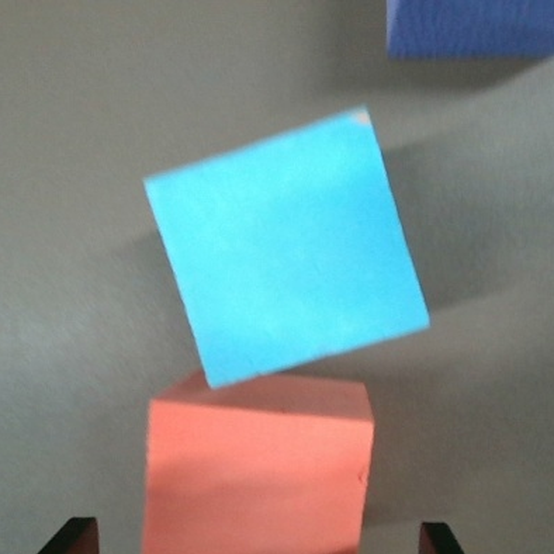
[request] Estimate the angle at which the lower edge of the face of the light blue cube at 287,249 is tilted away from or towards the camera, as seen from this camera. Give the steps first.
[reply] Normal (right, down, forward): (-0.10, 0.00, -0.99)
Result: 3° towards the camera
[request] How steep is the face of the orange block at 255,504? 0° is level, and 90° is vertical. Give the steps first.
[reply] Normal (right, down, forward): (-0.09, 0.00, -1.00)
Up: (-0.11, 0.00, -0.99)
Result: 1°
